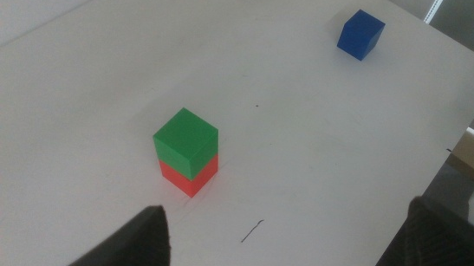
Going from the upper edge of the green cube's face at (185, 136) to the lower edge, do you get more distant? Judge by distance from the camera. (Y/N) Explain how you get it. Normal (right, down, forward): x=0.07, y=-0.44, z=-0.89
Result: N
